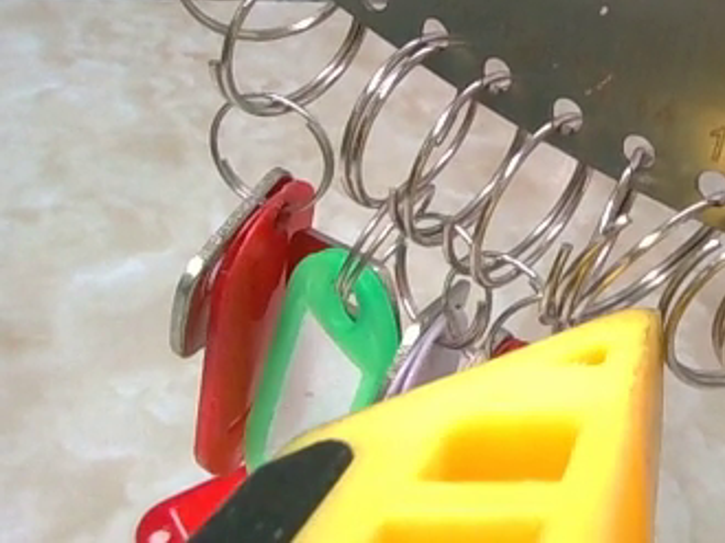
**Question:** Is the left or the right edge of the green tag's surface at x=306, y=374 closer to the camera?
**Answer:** The right edge

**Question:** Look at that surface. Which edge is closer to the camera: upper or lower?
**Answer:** The upper edge

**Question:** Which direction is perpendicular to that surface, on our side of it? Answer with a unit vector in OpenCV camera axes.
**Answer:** (-0.67, 0.35, -0.65)

